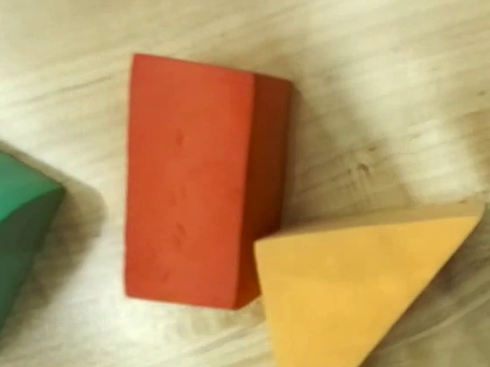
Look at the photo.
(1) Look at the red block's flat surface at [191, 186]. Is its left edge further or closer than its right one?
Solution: Further.
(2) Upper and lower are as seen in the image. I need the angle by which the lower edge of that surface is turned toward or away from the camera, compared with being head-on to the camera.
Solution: 7° away from the camera.
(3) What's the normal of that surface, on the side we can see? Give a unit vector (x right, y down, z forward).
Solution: x=-0.32, y=0.10, z=-0.94
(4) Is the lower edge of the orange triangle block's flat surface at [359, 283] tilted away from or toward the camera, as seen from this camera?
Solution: Away from the camera.
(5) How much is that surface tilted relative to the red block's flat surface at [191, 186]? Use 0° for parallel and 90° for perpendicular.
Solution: 5°.
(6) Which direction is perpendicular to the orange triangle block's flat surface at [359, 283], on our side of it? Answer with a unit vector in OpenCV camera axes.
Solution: x=-0.28, y=0.18, z=-0.94
